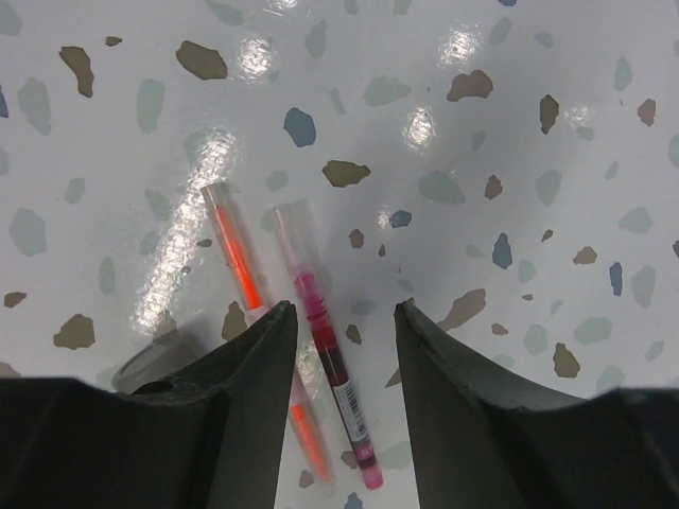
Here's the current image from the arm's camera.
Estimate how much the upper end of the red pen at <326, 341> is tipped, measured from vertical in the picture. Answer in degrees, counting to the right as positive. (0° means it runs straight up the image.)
-18

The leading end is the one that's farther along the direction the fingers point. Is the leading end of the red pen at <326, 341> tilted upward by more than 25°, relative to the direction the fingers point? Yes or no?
yes

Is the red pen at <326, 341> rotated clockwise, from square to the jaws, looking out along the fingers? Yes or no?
no

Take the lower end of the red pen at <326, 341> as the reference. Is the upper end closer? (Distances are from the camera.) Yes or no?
yes

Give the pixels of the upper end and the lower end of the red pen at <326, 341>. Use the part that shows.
<281, 206> and <375, 489>

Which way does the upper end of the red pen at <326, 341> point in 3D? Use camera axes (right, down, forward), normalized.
x=-0.30, y=-0.95, z=-0.12

